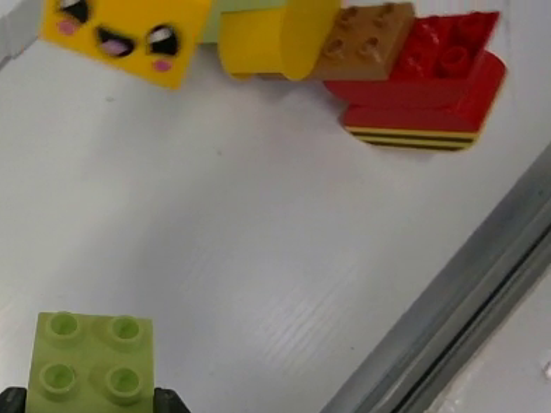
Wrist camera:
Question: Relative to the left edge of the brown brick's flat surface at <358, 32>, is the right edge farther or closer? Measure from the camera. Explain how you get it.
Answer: Normal (right, down, forward): [-0.36, -0.43, -0.83]
Result: Closer.

